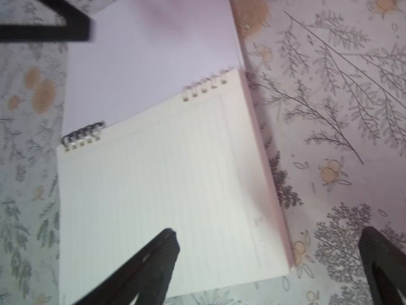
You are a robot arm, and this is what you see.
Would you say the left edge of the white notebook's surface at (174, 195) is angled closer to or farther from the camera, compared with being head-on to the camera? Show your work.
Normal (right, down, forward): [-0.53, -0.09, -0.84]
Result: farther from the camera
